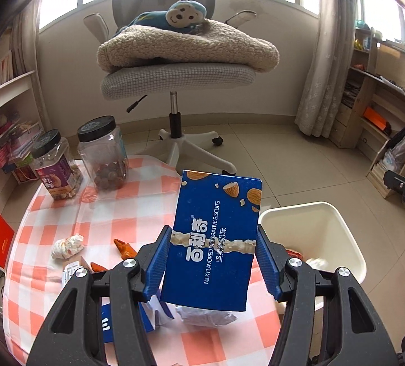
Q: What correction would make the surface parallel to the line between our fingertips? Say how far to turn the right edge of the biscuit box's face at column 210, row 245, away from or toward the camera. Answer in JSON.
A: {"turn": "toward", "degrees": 1}
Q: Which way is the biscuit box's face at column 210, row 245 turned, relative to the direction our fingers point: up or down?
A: up
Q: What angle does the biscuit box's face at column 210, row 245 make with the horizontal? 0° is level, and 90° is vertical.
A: 30 degrees
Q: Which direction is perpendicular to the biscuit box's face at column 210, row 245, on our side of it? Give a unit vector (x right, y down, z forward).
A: [-0.02, -0.30, -0.95]
